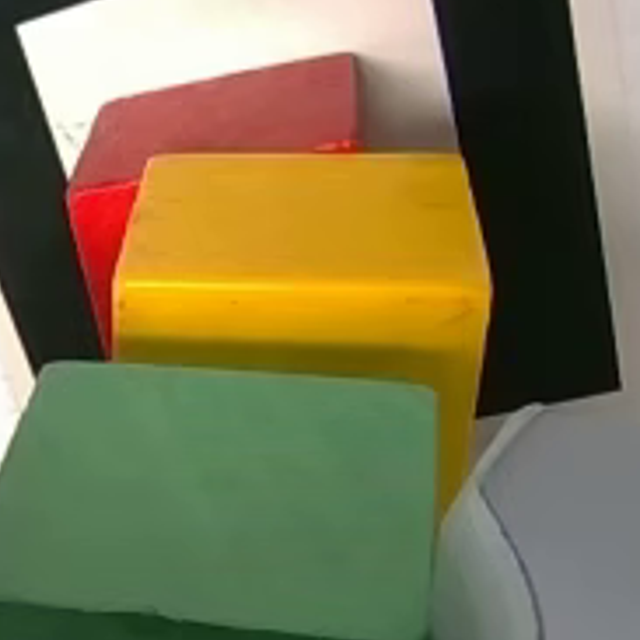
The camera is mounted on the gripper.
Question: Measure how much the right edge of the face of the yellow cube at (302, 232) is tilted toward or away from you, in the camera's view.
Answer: toward me by 2 deg

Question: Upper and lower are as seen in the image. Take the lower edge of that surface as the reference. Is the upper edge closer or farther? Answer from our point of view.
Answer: farther

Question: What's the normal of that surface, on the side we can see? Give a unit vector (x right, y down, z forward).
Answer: x=0.00, y=-0.88, z=-0.48

